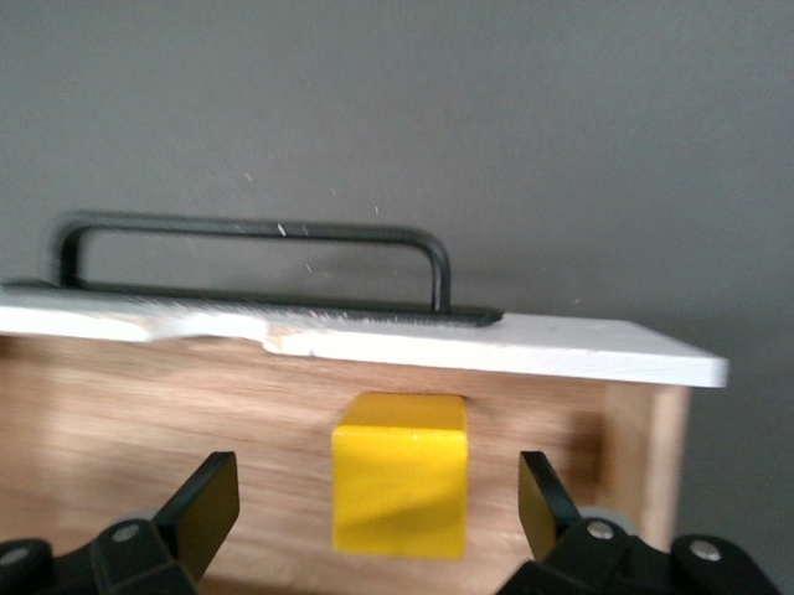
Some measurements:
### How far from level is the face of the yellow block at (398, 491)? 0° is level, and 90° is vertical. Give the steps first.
Normal (right, down, forward): x=-0.12, y=0.06, z=-0.99
Up: x=-0.08, y=0.11, z=-0.99
Result: 3°

